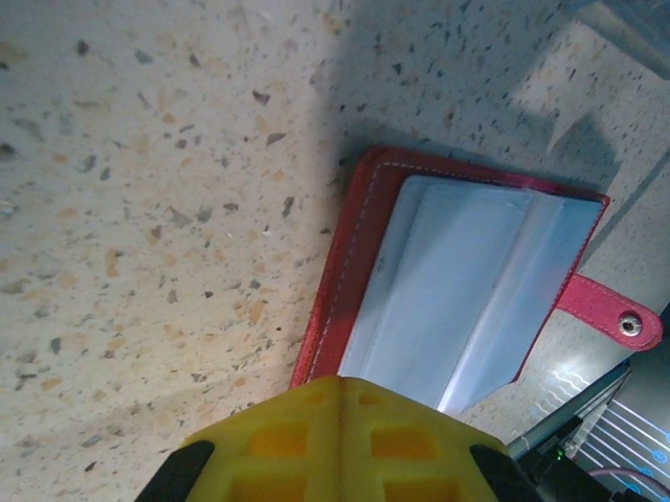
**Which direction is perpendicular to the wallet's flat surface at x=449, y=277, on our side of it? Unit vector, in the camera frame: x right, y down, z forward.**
(0.59, 0.43, -0.68)

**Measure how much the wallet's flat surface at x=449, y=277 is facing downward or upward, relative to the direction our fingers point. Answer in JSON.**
{"direction": "down", "degrees": 5}

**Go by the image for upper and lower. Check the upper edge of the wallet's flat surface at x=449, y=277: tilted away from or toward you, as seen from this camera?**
Toward

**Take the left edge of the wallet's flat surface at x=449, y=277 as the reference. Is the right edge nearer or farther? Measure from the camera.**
Farther

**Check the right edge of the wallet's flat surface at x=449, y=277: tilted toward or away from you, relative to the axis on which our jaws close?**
Away

